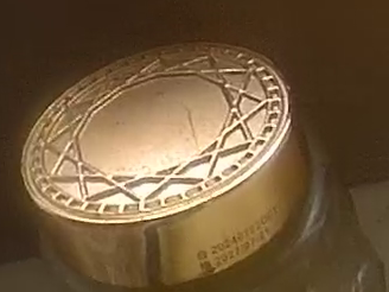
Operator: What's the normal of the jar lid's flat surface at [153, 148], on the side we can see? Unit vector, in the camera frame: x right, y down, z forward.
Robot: [-0.27, -0.75, -0.61]
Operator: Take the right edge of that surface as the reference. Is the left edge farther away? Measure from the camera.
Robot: Yes.
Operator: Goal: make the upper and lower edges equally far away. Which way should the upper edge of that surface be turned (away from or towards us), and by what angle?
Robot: Turn it towards us by 51°.
